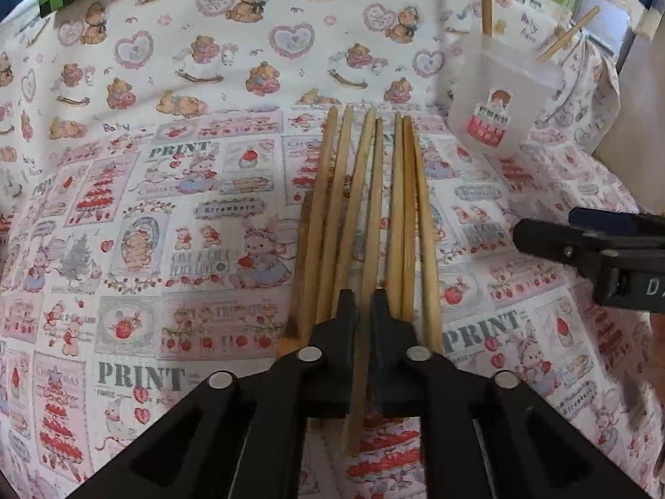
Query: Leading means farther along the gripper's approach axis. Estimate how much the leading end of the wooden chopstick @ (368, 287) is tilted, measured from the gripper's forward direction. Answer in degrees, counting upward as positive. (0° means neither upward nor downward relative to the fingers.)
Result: 35
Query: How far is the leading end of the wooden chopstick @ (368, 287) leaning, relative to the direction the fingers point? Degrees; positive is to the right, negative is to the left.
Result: 7
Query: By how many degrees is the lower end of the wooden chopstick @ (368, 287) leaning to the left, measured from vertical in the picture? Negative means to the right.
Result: 5
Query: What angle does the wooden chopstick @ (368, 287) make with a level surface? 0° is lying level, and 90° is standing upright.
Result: 0 degrees
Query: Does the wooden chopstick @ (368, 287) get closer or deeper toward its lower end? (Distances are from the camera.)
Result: Closer
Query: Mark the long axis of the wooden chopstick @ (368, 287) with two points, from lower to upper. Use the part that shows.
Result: (352, 455) and (381, 118)
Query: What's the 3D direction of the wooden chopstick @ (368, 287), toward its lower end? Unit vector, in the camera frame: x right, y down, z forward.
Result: (-0.15, 0.82, -0.55)
